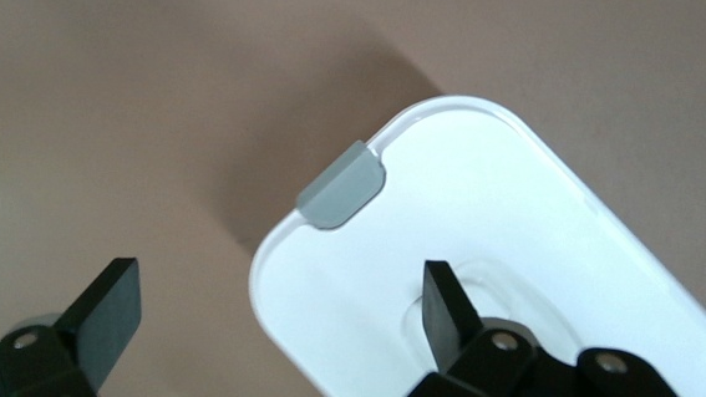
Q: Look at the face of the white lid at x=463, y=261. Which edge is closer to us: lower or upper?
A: The upper edge
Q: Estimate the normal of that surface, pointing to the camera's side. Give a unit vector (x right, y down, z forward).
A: (-0.01, 0.34, -0.94)
